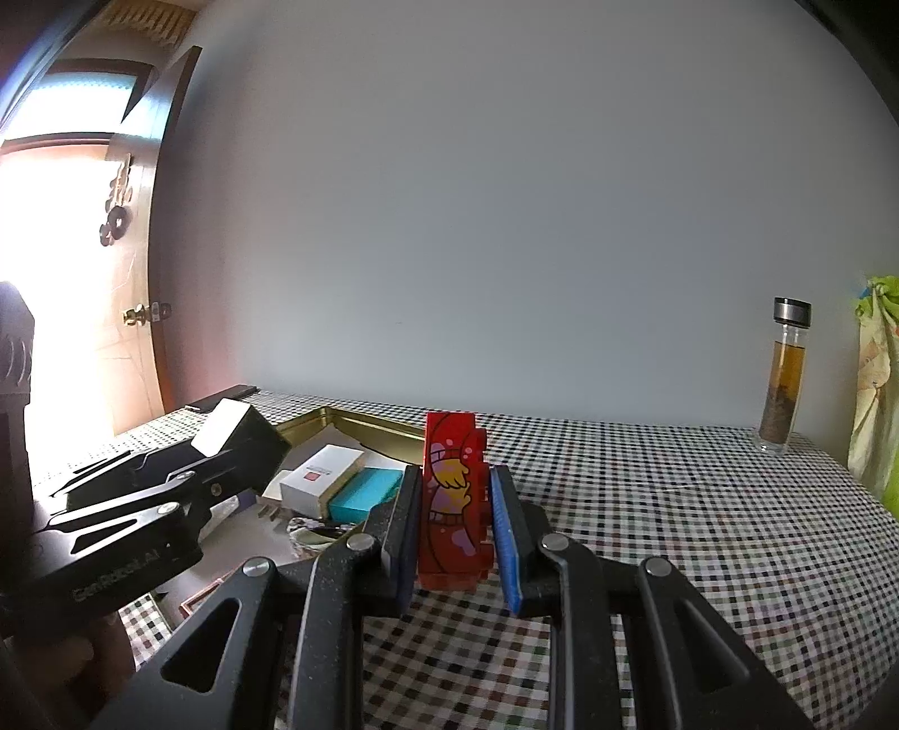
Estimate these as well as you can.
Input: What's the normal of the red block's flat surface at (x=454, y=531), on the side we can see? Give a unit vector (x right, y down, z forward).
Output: (0.04, -0.51, -0.86)
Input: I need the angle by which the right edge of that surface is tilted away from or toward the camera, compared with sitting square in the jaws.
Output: 2 degrees away
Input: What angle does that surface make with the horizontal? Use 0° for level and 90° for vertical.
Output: 47 degrees
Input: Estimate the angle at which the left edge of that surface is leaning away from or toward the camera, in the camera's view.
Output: 3 degrees toward
